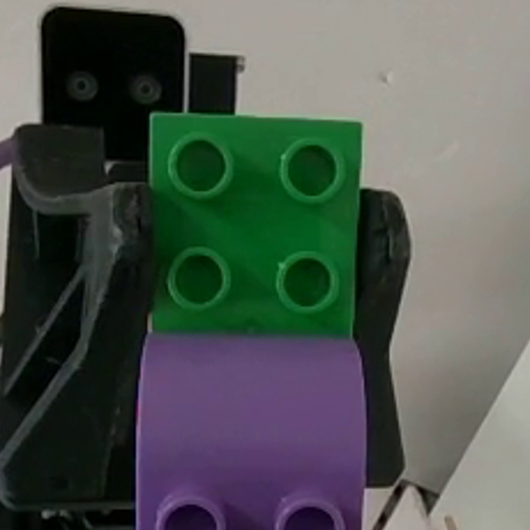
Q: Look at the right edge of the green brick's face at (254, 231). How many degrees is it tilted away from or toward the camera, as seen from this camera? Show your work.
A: Normal (right, down, forward): (-0.01, 0.00, -1.00)
Result: 1° toward the camera
